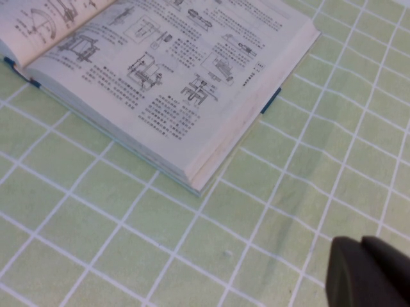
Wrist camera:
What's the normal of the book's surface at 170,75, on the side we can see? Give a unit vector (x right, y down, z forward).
(0.25, -0.47, -0.84)

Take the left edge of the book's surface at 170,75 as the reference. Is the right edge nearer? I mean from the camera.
no

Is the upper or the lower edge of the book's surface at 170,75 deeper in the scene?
the upper edge

